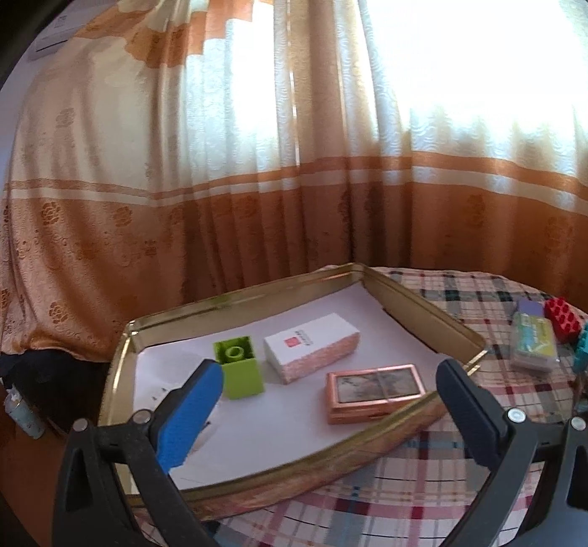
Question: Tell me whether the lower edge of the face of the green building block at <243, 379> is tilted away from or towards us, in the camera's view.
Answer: away

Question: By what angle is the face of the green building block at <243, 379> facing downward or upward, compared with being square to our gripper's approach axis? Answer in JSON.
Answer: {"direction": "down", "degrees": 12}

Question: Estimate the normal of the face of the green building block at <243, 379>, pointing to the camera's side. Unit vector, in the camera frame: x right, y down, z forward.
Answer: (0.25, 0.38, -0.89)

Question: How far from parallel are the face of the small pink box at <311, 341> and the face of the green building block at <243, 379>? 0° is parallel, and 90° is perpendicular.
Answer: 89 degrees

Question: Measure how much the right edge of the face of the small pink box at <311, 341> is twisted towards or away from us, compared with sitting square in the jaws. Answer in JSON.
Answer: {"direction": "towards", "degrees": 3}

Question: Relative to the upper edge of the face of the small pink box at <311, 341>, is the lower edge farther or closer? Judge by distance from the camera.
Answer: closer

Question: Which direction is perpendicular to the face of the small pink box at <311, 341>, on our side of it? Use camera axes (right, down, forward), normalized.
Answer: (-0.10, -0.90, -0.43)

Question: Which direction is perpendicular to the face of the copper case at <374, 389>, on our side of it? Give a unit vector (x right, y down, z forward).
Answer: (-0.11, -0.91, -0.41)

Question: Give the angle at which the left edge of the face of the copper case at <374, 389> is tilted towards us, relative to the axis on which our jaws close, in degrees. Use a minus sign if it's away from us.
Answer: -3

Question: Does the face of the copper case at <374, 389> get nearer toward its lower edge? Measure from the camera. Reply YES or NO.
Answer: YES

